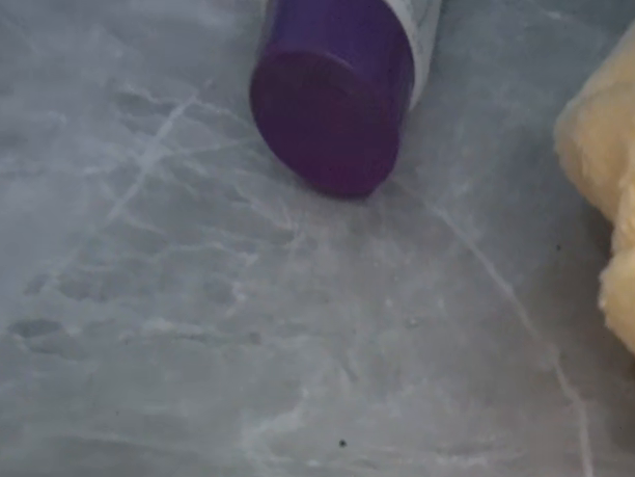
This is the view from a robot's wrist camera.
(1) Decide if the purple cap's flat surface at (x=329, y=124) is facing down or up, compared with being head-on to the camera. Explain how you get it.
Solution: Normal (right, down, forward): x=-0.15, y=0.64, z=-0.75
Result: Down.
